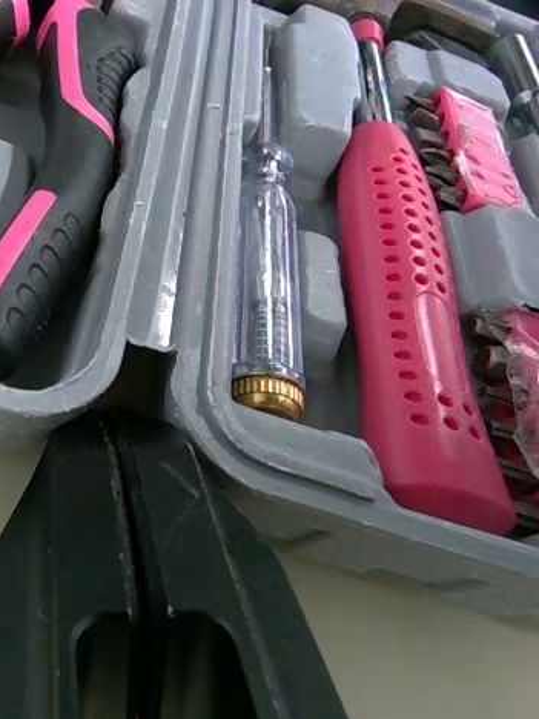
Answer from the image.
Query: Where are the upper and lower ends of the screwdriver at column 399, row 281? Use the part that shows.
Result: column 359, row 21 and column 436, row 533
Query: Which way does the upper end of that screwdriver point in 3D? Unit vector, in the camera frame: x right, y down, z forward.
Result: [0.02, -0.78, 0.63]
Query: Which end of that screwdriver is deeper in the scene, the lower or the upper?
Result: the upper end
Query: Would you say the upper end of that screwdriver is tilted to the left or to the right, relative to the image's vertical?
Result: to the left
